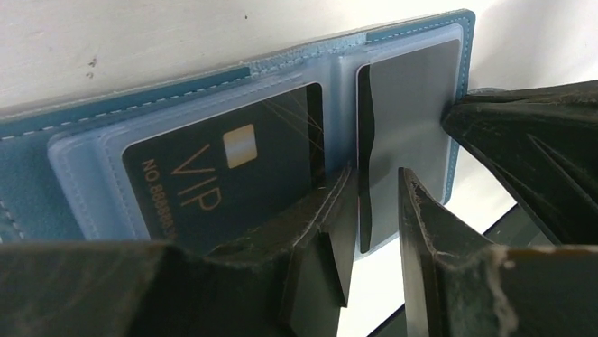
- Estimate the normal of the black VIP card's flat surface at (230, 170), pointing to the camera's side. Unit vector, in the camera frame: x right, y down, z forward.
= x=0.53, y=0.44, z=-0.73
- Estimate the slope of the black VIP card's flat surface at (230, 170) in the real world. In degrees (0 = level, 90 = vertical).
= 3 deg
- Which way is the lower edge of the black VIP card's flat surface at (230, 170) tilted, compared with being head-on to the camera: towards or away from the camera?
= away
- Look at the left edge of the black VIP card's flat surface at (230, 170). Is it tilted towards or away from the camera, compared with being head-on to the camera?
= towards
